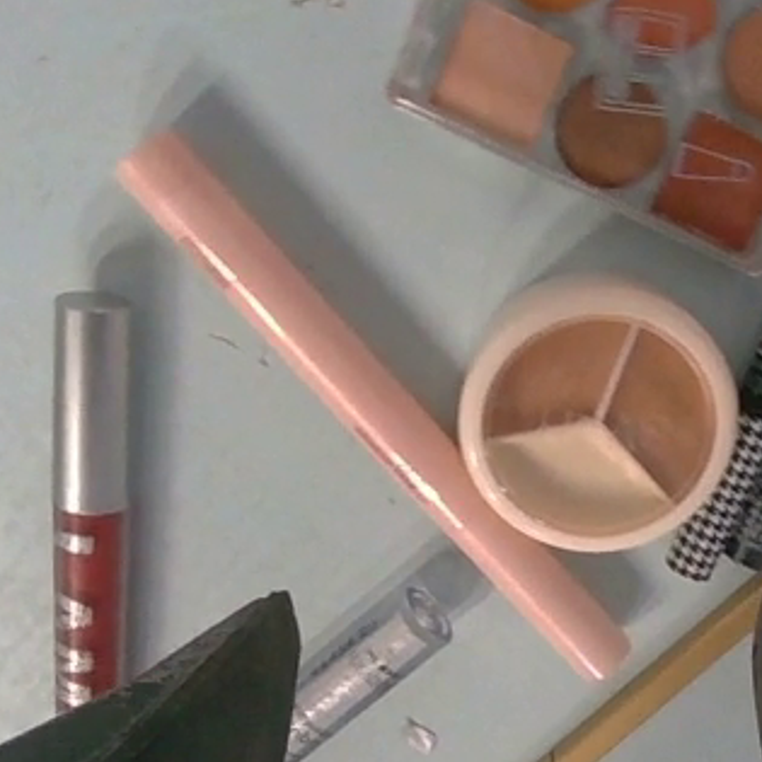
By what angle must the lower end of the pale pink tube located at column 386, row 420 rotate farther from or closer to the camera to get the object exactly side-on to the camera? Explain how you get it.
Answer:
Ends: lower column 610, row 673; upper column 142, row 144
Axis, upper to lower (right, down, forward): x=0.65, y=0.75, z=0.13
Result: turn it closer to the camera by 11°
